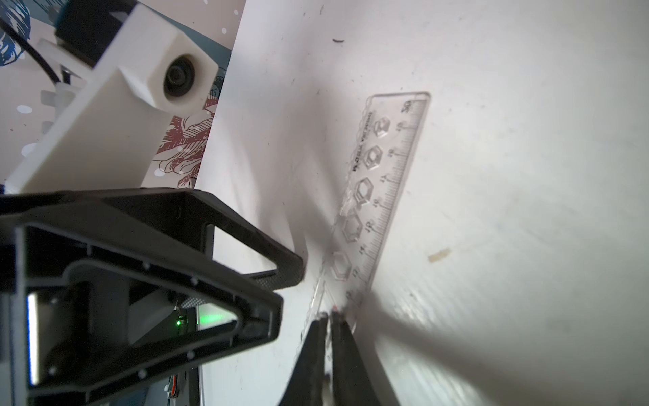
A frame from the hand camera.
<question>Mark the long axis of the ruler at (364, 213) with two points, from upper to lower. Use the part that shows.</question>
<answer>(400, 86) and (329, 339)</answer>
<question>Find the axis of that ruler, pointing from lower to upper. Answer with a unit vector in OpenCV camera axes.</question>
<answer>(0.26, -0.95, -0.15)</answer>
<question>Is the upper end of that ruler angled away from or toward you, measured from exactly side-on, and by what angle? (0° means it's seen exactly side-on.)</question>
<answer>10 degrees toward</answer>
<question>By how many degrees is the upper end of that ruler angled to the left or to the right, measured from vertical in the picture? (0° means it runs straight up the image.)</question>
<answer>16 degrees right</answer>
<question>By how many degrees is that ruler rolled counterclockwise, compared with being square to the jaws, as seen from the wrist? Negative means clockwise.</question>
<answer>-15</answer>
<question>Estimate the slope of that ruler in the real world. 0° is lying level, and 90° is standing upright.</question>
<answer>1 degree</answer>
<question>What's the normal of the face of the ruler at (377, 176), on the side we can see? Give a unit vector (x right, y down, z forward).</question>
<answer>(-0.79, -0.10, -0.60)</answer>
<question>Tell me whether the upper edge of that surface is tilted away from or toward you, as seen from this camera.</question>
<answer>Away</answer>
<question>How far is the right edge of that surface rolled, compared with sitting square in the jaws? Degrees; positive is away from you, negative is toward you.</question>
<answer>-52</answer>
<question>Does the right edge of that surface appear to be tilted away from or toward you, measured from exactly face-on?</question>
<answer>Toward</answer>
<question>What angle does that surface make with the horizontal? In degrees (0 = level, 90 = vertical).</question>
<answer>1 degree</answer>
